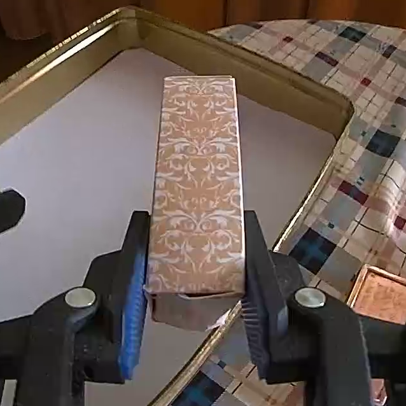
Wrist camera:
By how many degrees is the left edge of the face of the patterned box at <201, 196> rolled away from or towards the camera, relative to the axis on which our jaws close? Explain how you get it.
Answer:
Normal (right, down, forward): (-0.03, -0.46, -0.89)
Line between the fingertips: (1.00, 0.00, 0.04)
Result: away by 3 degrees
